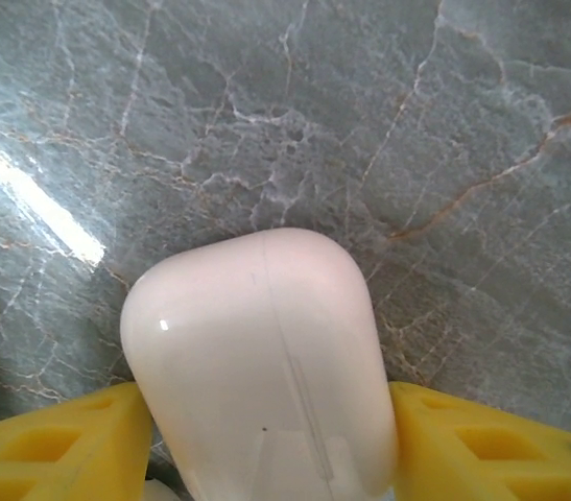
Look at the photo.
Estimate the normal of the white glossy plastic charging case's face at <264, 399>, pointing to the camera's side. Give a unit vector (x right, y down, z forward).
[0.04, 0.33, -0.94]
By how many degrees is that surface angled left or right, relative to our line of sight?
0 deg
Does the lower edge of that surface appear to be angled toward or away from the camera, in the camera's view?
away from the camera
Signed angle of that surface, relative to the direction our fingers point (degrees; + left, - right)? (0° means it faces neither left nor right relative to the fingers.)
0
